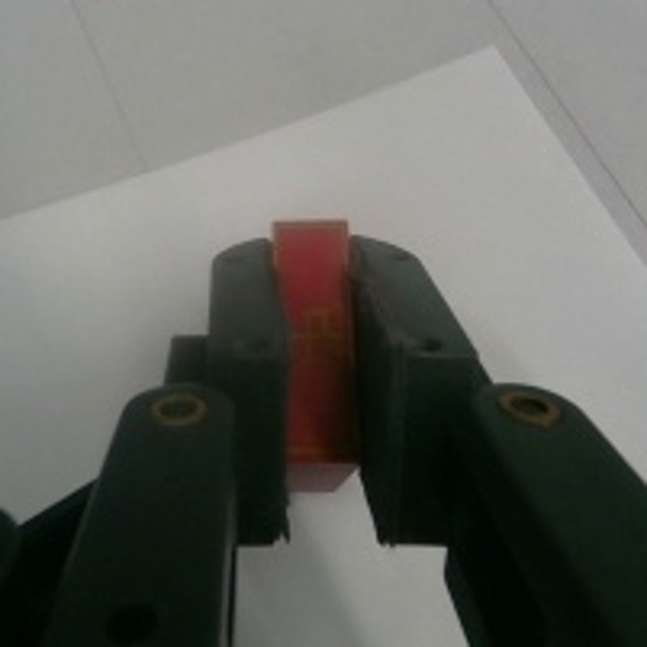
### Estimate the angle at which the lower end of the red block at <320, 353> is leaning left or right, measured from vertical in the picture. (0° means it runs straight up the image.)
Right by 3°.

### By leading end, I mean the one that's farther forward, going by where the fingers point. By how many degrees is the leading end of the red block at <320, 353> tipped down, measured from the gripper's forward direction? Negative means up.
-45

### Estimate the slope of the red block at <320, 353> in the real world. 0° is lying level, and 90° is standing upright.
5°.

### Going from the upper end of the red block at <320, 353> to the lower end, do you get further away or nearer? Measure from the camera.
Nearer.

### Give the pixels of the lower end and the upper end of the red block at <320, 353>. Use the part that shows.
<327, 490> and <314, 222>

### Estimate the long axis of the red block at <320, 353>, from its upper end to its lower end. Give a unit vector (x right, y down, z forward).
(0.05, 0.93, -0.37)

